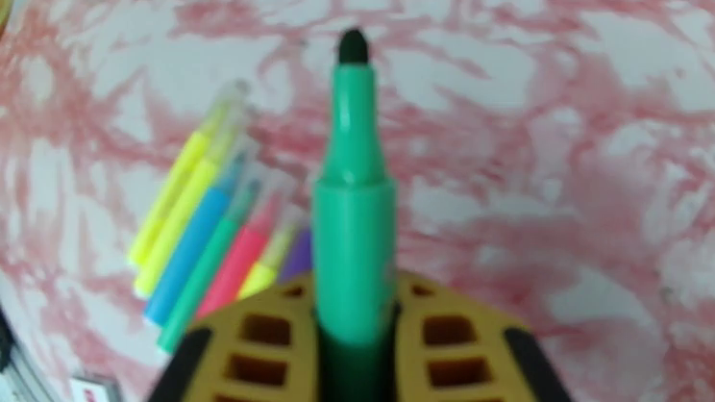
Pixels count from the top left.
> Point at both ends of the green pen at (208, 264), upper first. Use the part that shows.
(258, 176) and (163, 350)
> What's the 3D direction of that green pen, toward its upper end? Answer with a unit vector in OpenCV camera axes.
(0.47, -0.88, 0.10)
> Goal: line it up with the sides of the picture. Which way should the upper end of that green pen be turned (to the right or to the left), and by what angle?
Turn it 29° to the left
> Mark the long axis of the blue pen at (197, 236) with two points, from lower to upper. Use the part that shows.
(152, 322) and (247, 149)
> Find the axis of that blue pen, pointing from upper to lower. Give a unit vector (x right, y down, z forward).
(-0.47, 0.88, -0.10)
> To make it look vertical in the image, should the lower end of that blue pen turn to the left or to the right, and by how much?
Turn it 29° to the right
